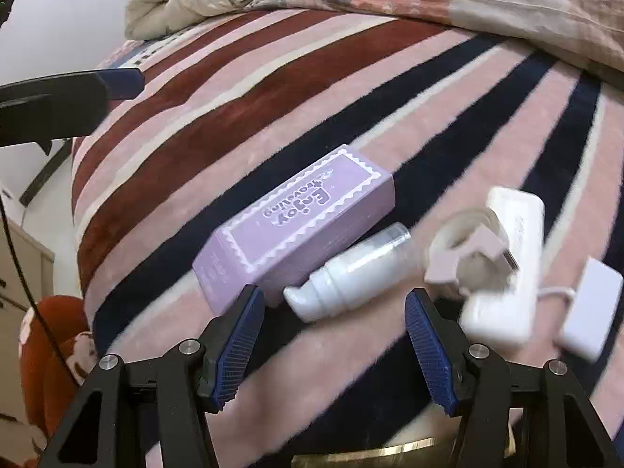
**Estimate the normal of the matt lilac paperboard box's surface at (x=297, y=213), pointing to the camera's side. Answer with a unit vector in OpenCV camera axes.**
(-0.21, -0.50, -0.84)

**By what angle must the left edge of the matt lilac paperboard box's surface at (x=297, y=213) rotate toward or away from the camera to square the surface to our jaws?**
turn it toward the camera by 9°

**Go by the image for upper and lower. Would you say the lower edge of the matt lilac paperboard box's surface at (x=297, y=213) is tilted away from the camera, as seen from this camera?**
no

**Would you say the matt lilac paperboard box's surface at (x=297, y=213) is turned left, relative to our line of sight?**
yes

